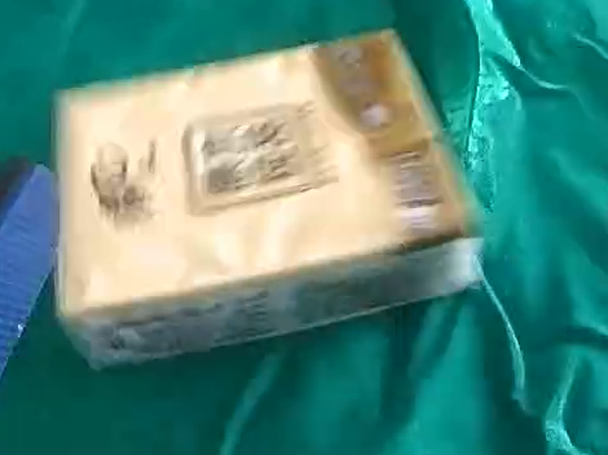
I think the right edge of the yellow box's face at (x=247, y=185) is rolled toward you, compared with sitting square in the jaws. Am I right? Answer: Yes.
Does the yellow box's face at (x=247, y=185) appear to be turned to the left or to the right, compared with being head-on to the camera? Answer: Left.
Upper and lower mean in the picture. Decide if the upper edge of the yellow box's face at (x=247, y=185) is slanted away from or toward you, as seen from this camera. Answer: Away.
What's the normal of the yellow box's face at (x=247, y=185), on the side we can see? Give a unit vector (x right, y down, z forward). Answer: x=-0.18, y=-0.47, z=-0.87
